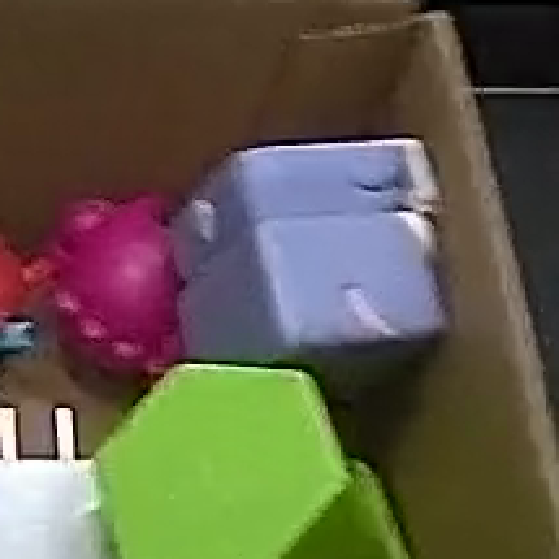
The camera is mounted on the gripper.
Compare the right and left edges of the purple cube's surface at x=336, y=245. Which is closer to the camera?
left
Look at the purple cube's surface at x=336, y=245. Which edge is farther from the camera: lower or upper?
upper
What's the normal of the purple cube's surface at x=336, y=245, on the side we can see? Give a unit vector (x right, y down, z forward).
[0.34, -0.44, -0.83]
